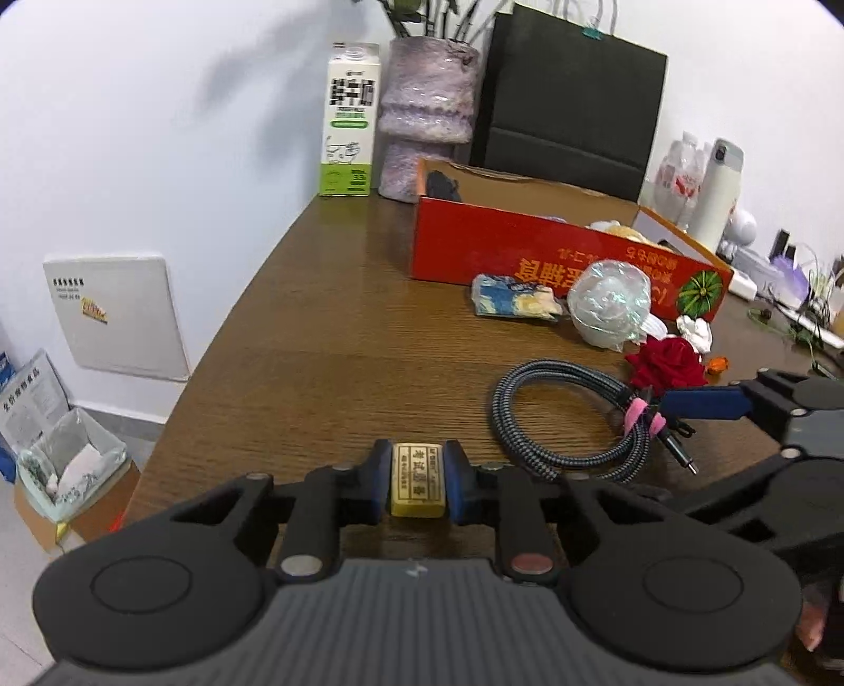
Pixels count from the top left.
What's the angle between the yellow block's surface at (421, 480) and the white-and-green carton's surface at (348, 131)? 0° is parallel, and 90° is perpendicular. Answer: 85 deg
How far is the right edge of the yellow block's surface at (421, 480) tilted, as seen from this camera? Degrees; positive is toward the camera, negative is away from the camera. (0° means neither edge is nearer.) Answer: 0
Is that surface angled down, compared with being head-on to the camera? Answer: No
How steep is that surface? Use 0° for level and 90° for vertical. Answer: 9 deg
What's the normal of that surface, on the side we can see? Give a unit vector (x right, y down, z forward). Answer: (0.00, -0.76, -0.65)
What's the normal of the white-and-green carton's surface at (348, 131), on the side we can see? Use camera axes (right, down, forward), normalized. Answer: (0.24, 0.56, -0.79)
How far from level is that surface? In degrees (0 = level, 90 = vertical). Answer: 89 deg
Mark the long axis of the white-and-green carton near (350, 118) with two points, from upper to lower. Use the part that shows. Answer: (358, 42) and (344, 195)
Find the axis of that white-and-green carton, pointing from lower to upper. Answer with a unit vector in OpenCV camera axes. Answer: (0.12, -0.83, -0.54)
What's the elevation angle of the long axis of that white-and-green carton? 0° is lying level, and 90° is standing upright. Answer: 89 deg
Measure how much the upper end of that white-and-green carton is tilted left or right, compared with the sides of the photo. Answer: 5 deg right
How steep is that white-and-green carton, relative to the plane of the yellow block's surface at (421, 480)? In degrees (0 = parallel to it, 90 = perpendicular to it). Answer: 80 deg
